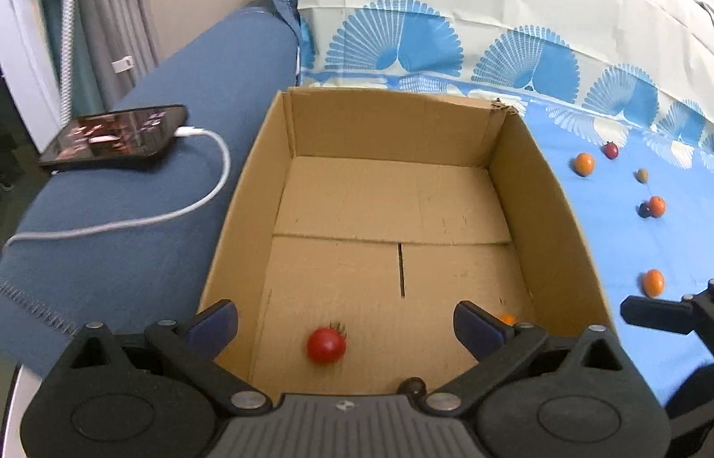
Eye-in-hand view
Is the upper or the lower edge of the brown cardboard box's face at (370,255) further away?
Upper
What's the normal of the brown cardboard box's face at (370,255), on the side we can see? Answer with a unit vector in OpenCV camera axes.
[0.04, -0.61, -0.79]
